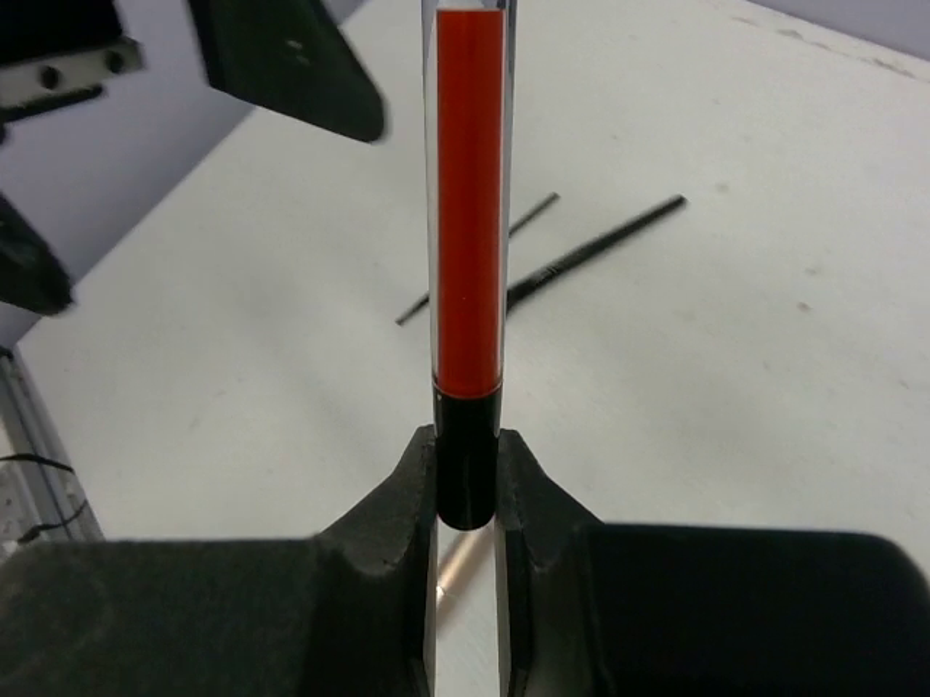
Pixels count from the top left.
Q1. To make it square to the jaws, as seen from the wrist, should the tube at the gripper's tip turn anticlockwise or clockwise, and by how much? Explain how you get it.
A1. Ends: upper <465, 0>; lower <471, 529>
Axis, lower to upper (right, down, forward): x=-0.01, y=-0.84, z=-0.55
Fingers: x=0.00, y=-0.74, z=0.67
Result: 0 degrees.

